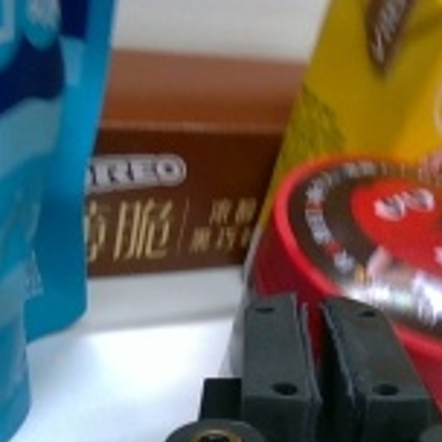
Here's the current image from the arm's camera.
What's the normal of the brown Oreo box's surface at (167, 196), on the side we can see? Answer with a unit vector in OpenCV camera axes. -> (0.35, 0.59, -0.73)
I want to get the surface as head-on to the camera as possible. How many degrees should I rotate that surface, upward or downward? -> turn it 36° up
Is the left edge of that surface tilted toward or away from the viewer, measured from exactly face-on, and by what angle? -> 20° toward
